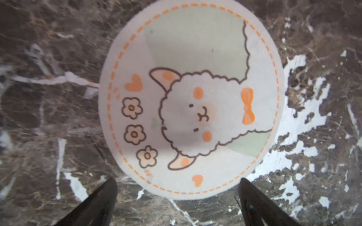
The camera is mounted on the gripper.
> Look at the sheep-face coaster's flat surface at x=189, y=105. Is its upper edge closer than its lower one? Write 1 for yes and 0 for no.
1
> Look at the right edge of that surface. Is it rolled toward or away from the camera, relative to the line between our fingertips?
away from the camera
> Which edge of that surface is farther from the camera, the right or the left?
the right edge
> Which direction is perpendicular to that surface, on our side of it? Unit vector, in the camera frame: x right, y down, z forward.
x=0.20, y=0.21, z=-0.96
